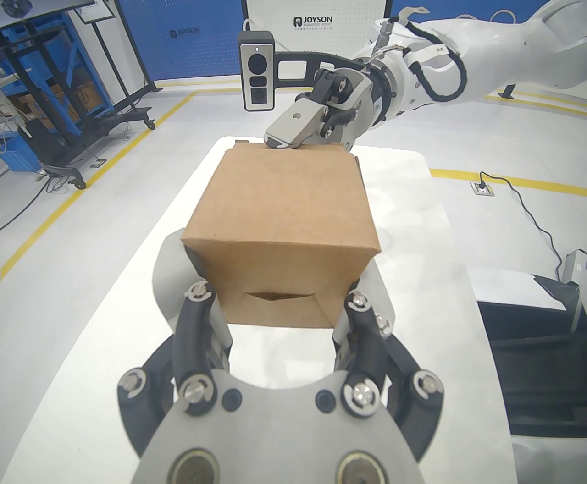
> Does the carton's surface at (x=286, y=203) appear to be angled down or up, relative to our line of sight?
up
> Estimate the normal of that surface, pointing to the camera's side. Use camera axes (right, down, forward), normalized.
[0.04, -0.64, -0.77]
